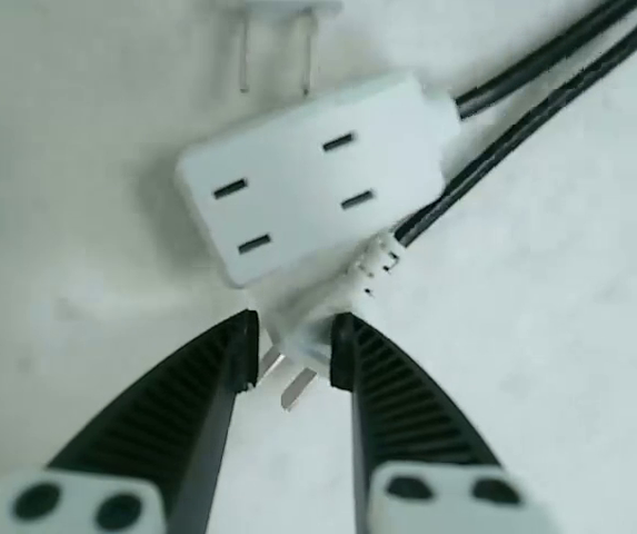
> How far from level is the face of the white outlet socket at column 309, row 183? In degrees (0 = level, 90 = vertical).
2°
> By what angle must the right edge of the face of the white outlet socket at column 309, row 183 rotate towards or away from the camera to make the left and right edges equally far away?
turn it 4° towards the camera
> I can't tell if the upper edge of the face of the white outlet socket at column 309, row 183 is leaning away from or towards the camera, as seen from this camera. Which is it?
towards
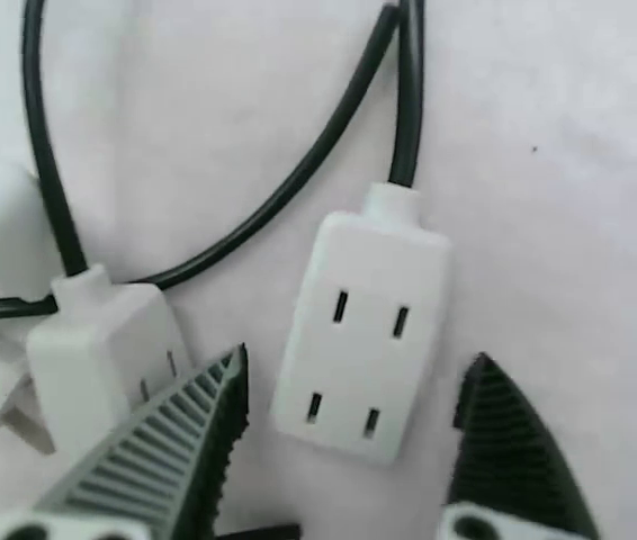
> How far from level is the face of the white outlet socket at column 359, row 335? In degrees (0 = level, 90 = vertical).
3°
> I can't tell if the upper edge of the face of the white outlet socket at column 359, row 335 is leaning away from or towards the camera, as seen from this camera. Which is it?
towards
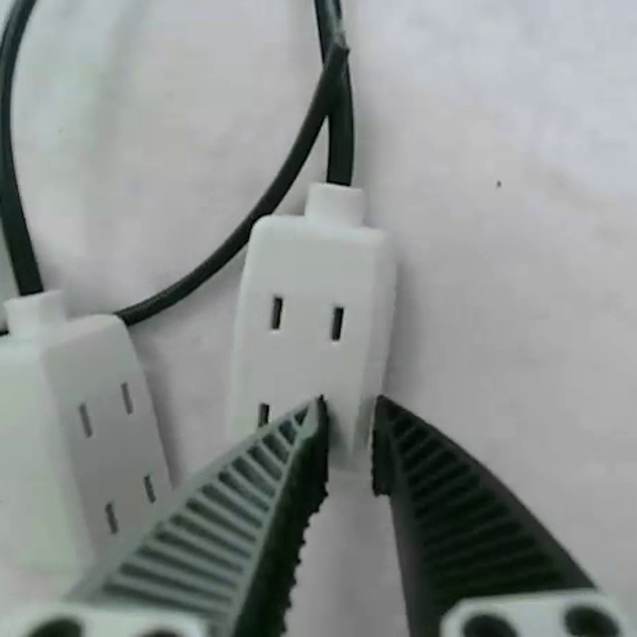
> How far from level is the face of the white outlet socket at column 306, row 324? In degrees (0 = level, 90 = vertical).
2°
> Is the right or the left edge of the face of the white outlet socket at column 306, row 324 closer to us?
right
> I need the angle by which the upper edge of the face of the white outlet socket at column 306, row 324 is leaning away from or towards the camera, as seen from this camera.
7° towards
